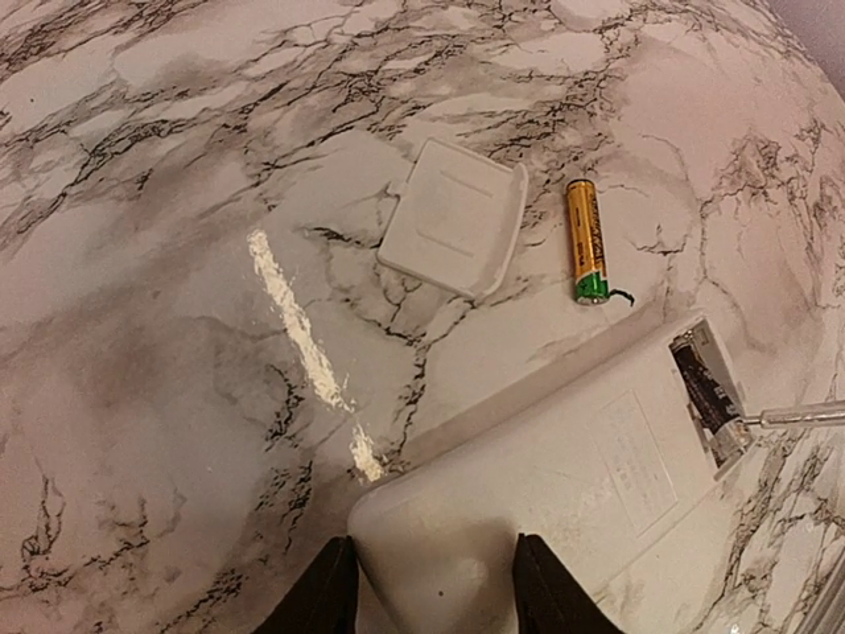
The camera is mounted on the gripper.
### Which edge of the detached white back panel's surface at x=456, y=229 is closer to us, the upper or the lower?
the lower edge

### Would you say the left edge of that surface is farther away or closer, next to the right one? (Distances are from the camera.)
closer

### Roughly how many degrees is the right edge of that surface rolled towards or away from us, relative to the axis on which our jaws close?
away from us by 14°

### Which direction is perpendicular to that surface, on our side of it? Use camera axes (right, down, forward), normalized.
(0.20, -0.26, -0.94)

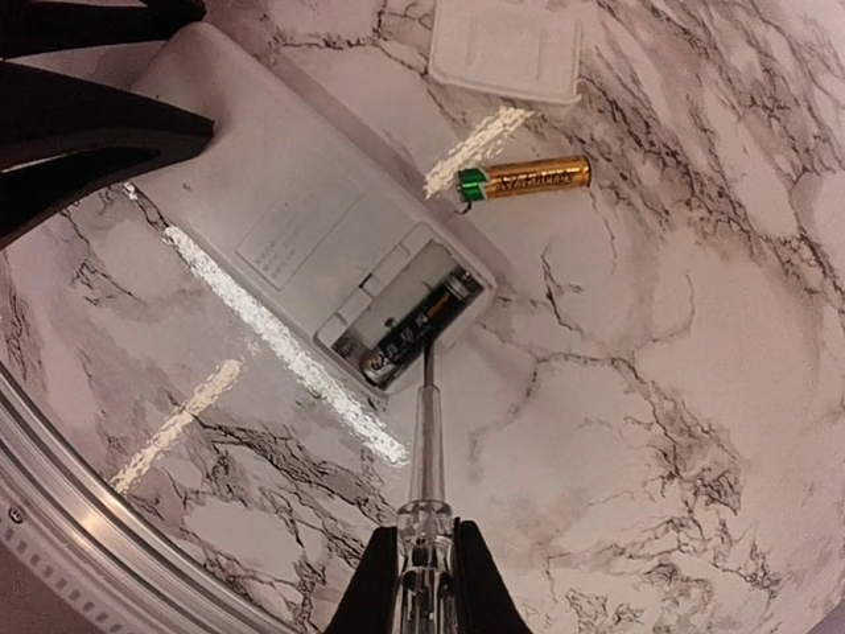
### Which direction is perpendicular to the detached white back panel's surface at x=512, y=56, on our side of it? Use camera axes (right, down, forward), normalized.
(0.05, 0.24, -0.97)

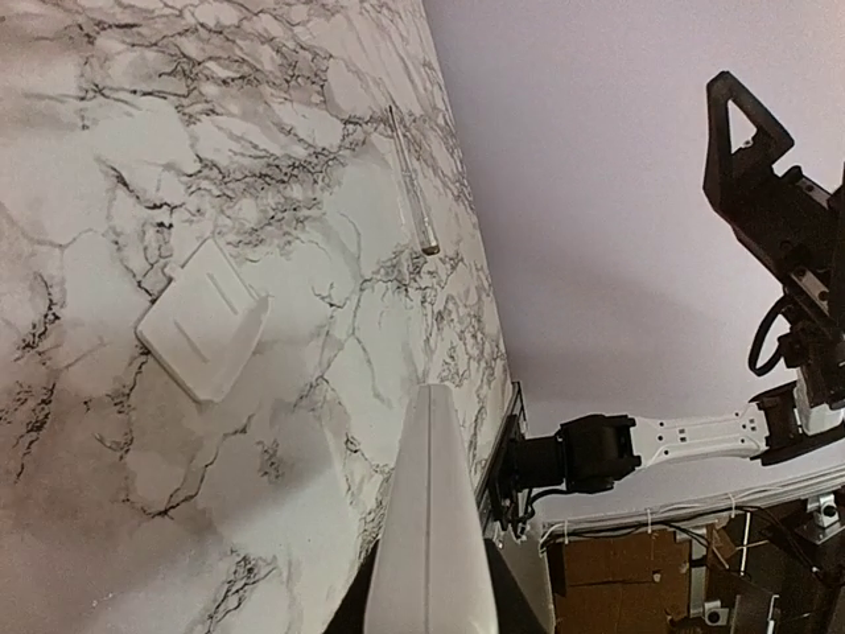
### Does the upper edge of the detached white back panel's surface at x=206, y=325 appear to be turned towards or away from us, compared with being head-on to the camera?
away from us

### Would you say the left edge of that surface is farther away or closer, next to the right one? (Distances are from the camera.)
closer

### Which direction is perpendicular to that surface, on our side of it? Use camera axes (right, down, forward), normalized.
(0.93, -0.18, -0.33)

